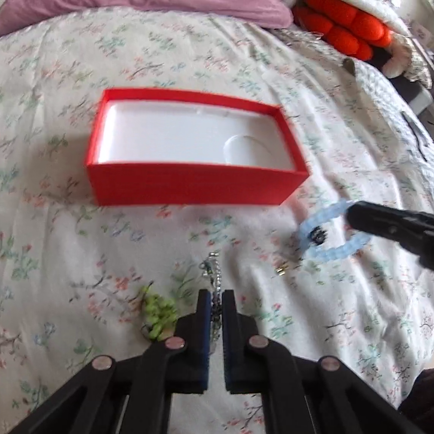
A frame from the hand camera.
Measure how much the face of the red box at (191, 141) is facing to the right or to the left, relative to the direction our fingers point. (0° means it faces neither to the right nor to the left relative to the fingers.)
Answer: 20° to the right
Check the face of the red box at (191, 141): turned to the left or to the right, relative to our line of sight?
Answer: To the right
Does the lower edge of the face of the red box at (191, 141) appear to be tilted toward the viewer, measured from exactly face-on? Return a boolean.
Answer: True
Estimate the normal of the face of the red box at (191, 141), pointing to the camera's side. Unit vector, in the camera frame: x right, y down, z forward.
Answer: x=0.32, y=-0.34, z=-0.89
